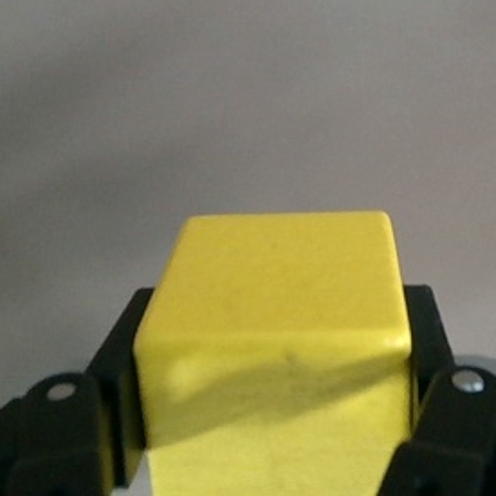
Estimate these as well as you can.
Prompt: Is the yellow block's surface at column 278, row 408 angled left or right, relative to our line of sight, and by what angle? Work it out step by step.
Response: Normal (right, down, forward): x=-0.10, y=0.48, z=-0.87
Result: 4° left

